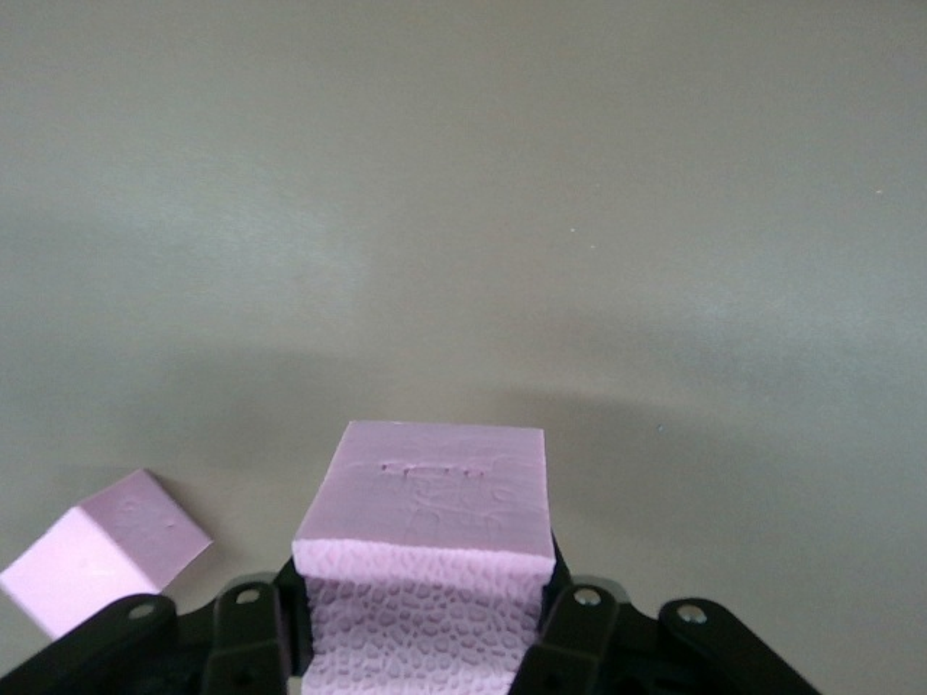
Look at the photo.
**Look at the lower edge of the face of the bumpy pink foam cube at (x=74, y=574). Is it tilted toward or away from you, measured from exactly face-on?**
away from me

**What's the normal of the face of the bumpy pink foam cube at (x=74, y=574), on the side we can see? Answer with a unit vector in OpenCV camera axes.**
(-0.02, 0.10, -0.99)

